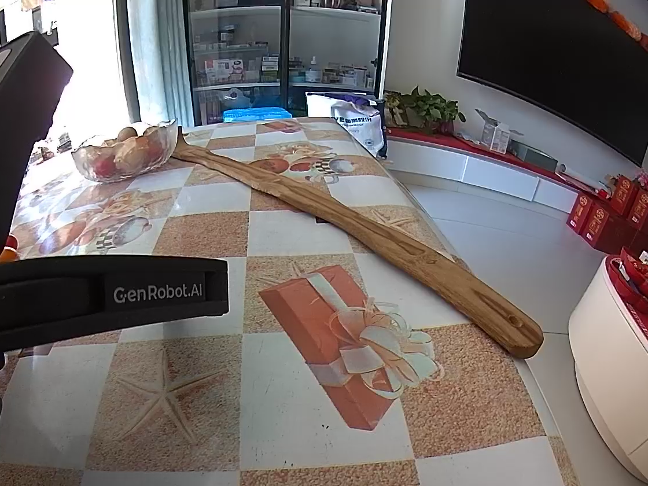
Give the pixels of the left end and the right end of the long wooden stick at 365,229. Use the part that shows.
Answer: 171,147 and 538,348
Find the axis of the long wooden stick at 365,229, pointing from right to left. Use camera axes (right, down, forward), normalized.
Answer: x=-0.65, y=-0.40, z=0.65
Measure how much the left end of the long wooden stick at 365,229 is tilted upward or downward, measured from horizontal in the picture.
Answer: 29 deg up
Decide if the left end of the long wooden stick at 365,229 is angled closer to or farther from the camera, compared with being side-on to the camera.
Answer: Farther
